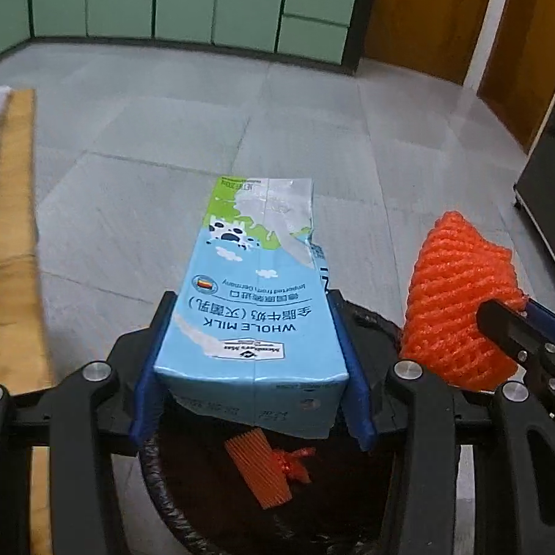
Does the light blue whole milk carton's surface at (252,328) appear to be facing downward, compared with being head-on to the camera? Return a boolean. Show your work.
Normal (right, down, forward): x=0.06, y=-0.81, z=-0.58
Result: false
